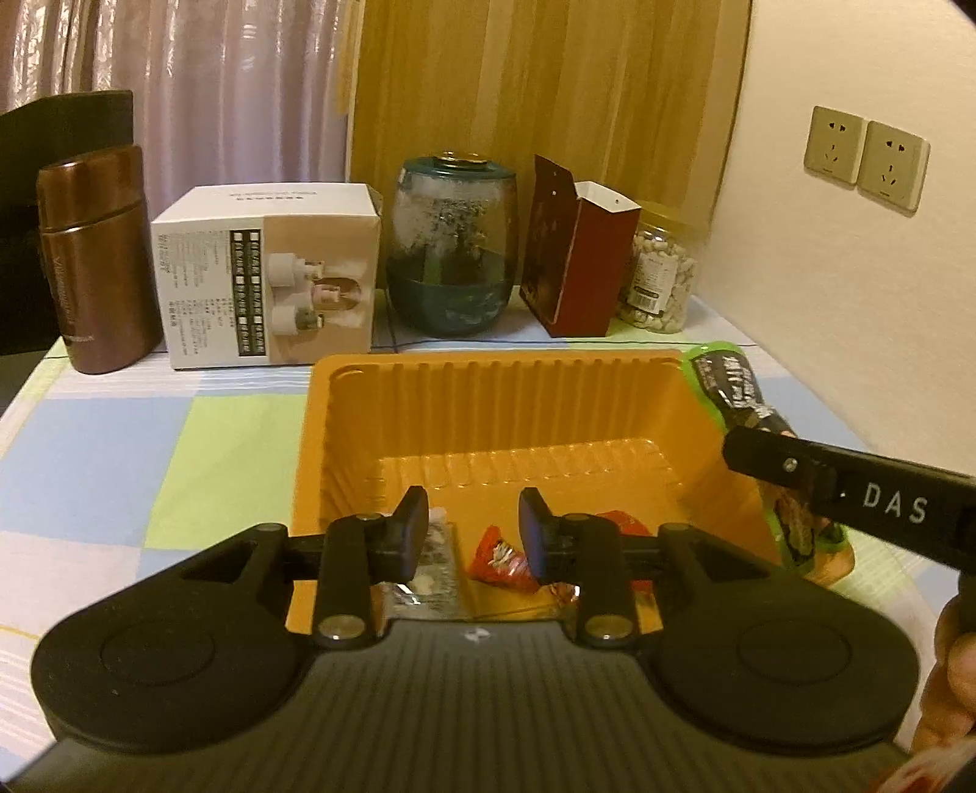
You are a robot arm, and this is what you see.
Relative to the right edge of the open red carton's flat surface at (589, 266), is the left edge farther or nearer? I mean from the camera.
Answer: Nearer
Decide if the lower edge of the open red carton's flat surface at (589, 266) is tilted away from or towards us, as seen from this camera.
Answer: Away
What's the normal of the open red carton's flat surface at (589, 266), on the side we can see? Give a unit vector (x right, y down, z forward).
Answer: (0.21, 0.60, -0.77)
